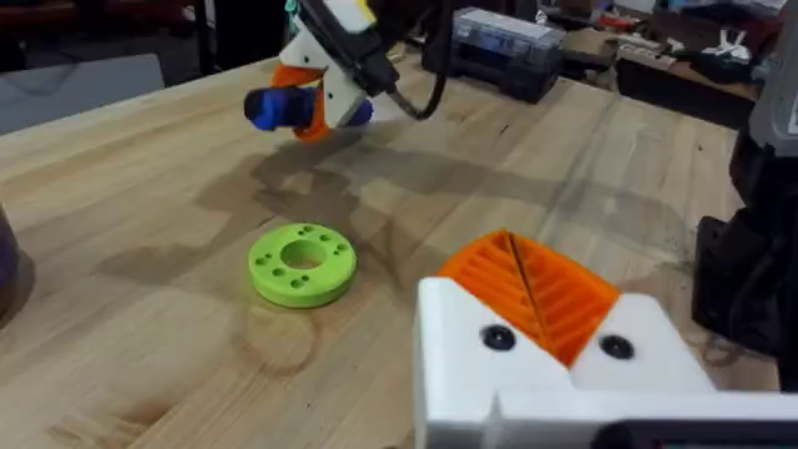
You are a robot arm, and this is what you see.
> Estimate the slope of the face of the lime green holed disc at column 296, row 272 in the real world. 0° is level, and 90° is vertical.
1°
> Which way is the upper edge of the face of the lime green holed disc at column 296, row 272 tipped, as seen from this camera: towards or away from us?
away
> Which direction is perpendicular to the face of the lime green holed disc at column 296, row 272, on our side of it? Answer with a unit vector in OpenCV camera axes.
[0.14, -0.78, -0.61]
